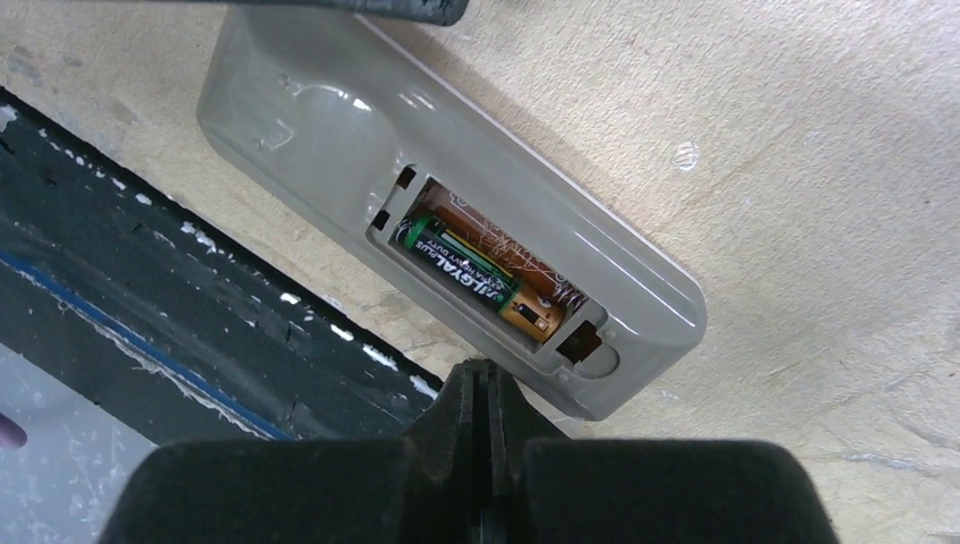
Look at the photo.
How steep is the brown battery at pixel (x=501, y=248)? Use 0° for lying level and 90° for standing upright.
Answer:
0°
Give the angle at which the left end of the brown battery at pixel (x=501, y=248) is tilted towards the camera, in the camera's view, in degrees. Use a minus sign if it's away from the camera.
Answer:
1
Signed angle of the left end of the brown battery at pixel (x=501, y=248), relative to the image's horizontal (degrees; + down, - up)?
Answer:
-37
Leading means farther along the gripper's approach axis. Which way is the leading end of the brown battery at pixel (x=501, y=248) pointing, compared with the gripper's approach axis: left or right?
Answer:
left
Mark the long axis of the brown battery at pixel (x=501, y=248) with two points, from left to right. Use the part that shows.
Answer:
(x=425, y=189) and (x=577, y=305)
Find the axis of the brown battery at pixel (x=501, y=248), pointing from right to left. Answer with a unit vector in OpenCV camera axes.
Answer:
[-0.80, -0.61, -0.02]
